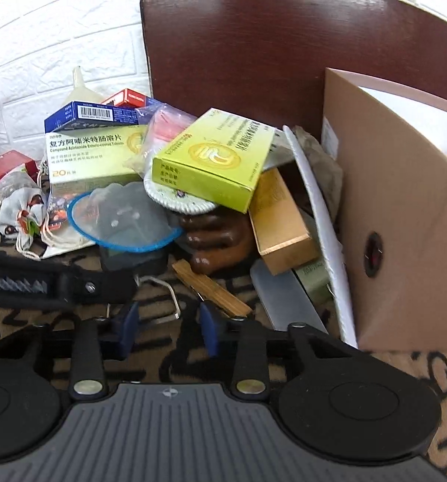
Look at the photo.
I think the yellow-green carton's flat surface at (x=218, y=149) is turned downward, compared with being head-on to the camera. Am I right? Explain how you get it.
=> Normal (right, down, forward): (0.20, -0.68, -0.70)
Result: no
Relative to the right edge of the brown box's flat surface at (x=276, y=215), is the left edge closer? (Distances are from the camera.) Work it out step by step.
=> Normal (right, down, forward): (-0.45, -0.60, -0.67)
Result: no
